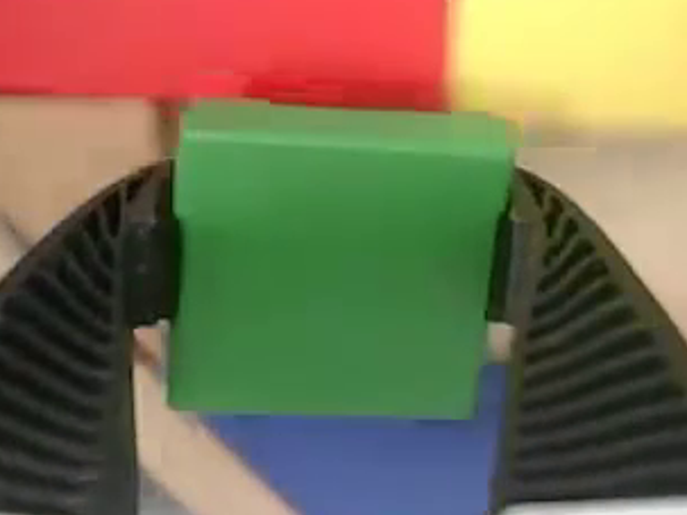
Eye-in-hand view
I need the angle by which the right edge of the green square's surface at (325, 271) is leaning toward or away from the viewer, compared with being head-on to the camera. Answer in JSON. {"direction": "none", "degrees": 0}
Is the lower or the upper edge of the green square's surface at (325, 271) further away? The lower edge.
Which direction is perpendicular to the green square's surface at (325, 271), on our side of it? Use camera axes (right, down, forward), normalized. [0.01, 0.45, -0.89]
